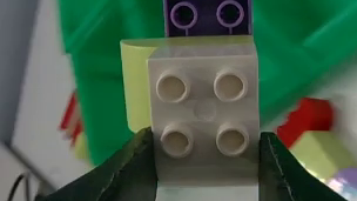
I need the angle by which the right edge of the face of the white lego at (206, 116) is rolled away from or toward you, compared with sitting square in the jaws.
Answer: 0 degrees
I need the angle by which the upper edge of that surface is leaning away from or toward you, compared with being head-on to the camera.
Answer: Toward me by 16 degrees
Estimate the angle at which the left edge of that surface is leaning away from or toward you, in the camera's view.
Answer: Away from me by 4 degrees
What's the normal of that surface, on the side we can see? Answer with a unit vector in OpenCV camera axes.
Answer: (-0.12, 0.24, -0.96)
